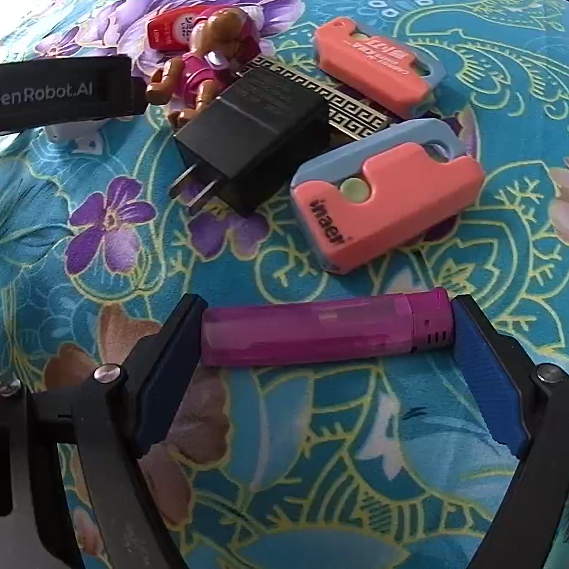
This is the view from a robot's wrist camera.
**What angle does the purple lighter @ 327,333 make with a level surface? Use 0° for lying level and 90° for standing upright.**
1°.

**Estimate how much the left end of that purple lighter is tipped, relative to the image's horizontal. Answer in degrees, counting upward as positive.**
-5

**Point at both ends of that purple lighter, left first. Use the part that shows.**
199,339 and 454,316

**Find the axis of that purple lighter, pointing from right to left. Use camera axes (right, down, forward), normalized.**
[-0.99, 0.08, 0.09]

